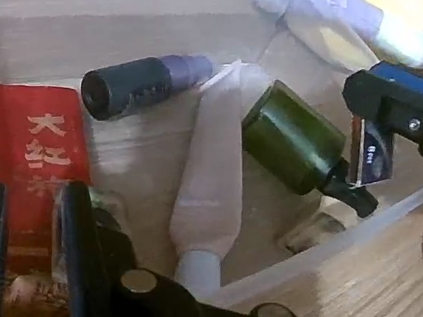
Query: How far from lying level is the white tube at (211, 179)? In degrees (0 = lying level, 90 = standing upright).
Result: 2°
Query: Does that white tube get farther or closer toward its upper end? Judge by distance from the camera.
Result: farther
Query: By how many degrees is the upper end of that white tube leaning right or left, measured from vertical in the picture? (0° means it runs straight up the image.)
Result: 8° right
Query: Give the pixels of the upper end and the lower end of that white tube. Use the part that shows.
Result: (224, 60) and (189, 296)
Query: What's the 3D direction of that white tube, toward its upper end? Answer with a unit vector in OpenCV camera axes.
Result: [0.10, -0.72, 0.69]
